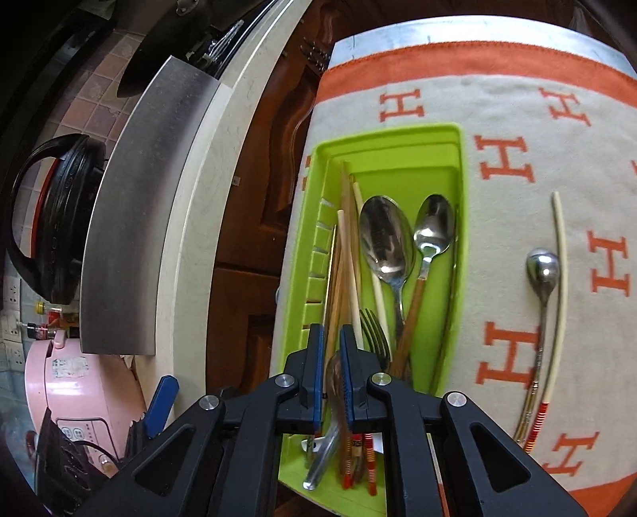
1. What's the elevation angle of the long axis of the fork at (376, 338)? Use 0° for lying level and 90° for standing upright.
1°
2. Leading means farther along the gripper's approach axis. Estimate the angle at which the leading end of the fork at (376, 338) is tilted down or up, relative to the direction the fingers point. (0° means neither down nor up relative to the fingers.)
up by 52°
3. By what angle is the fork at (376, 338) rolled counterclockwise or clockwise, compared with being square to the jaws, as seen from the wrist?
counterclockwise by 23°
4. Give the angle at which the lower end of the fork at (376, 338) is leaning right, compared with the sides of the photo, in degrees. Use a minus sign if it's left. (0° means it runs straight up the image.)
21
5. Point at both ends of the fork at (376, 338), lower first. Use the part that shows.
(388, 369) and (364, 308)
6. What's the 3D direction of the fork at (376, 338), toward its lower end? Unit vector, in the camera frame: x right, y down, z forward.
(0.30, 0.85, -0.43)
